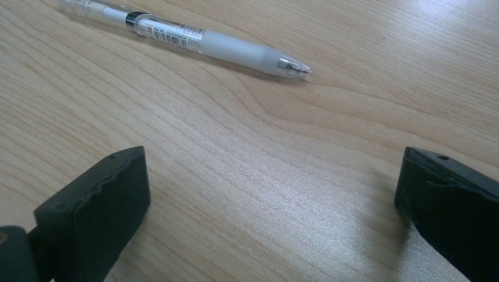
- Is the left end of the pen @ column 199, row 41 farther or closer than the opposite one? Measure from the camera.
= Farther.
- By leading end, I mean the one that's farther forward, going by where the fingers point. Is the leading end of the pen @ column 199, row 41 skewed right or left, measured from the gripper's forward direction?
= Left.
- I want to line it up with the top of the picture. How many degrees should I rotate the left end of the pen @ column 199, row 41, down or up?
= Turn it 16° down.
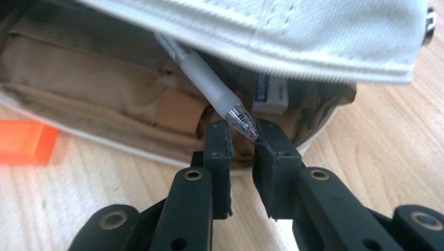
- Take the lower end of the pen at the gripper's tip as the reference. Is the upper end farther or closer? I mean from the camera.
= Farther.
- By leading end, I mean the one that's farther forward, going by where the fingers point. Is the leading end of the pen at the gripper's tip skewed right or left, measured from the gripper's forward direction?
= Left.
